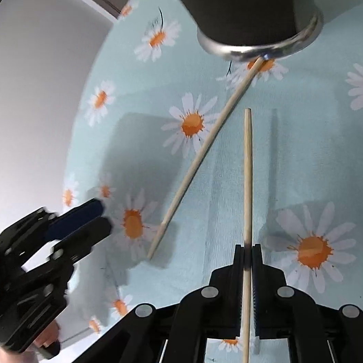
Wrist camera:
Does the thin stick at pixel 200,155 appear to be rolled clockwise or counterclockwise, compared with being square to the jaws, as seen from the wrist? Clockwise
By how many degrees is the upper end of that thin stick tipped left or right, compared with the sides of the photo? Right by 29°
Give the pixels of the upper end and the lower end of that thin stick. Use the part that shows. 263,58 and 149,259
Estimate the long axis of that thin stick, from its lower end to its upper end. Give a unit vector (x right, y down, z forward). [0.45, -0.86, -0.22]
